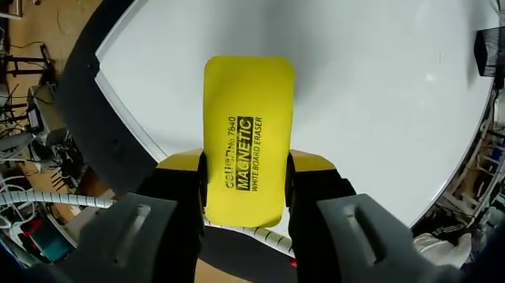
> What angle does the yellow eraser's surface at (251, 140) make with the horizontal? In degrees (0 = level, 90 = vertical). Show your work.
Normal (right, down, forward): [-0.01, 0.30, -0.96]
Up: [-0.03, 0.38, -0.93]
Result: 5 degrees.
